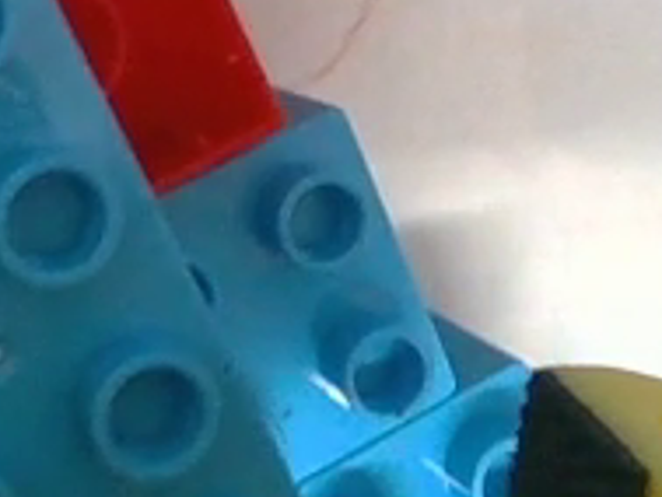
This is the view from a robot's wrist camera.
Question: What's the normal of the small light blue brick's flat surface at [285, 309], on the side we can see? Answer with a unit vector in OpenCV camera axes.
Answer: (0.41, 0.21, -0.89)

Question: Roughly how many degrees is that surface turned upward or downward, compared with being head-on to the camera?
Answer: 16° downward

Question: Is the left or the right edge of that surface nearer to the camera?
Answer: the left edge

